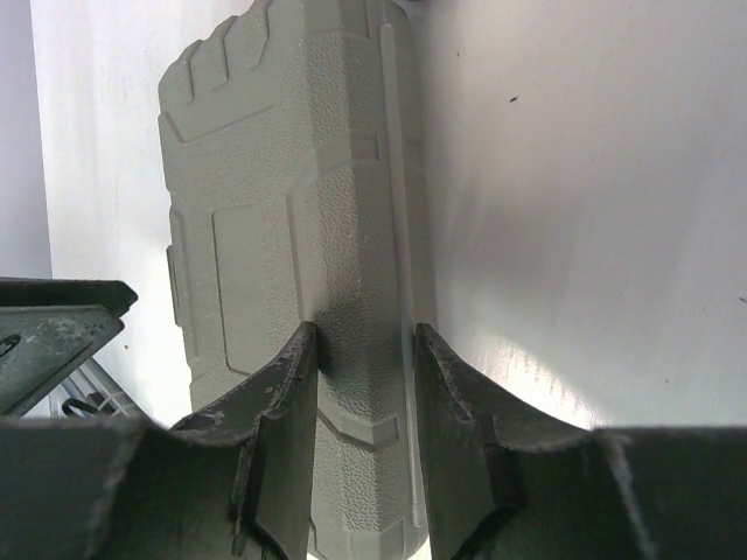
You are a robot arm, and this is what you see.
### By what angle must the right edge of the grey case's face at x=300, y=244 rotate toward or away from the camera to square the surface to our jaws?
turn it away from the camera by 43 degrees

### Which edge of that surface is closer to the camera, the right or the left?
the right edge

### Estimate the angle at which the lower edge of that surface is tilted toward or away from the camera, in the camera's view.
away from the camera by 7 degrees

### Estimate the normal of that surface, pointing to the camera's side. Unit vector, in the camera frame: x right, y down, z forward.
(-0.68, 0.13, -0.72)

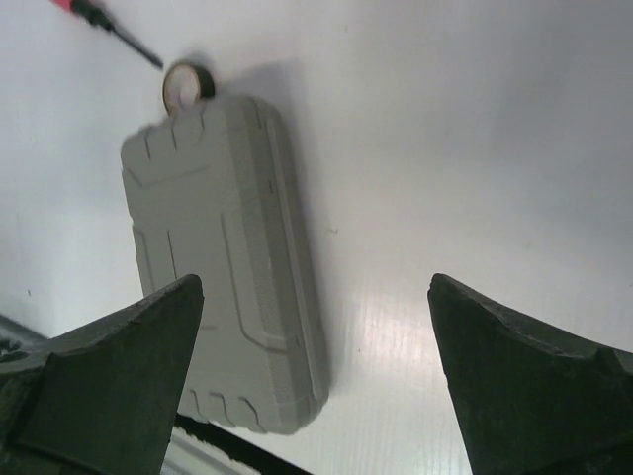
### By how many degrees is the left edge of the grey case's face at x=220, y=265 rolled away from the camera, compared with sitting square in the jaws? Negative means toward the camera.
31

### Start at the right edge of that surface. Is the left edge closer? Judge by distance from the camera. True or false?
false

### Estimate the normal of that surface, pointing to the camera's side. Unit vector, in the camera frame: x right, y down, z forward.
(-0.51, 0.13, -0.85)

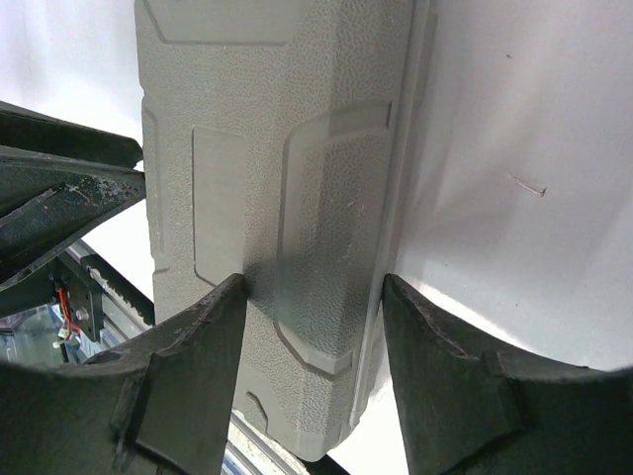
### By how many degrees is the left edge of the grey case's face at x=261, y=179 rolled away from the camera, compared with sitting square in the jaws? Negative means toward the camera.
39

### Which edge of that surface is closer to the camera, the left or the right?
the right edge

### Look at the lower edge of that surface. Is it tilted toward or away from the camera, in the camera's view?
away from the camera

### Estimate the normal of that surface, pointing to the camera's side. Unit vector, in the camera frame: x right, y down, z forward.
(-0.62, 0.23, -0.75)

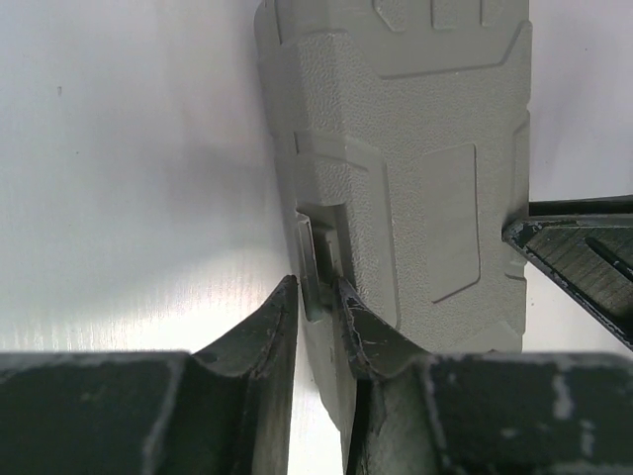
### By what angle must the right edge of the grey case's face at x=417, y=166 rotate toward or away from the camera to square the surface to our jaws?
turn it toward the camera by 29 degrees

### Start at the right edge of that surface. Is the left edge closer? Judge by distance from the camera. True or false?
true

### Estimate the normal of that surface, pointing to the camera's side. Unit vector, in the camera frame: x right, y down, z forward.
(0.48, 0.19, -0.85)

